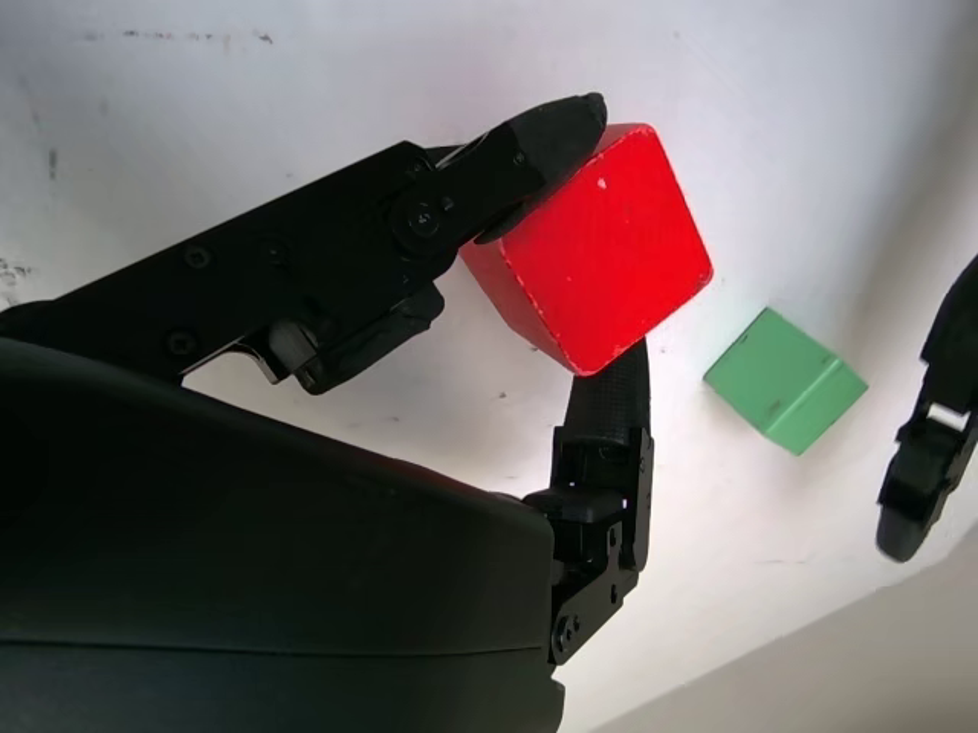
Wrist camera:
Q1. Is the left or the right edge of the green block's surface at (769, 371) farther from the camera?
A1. the left edge

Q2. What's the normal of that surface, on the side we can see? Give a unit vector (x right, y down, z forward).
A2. [-0.70, -0.31, -0.64]

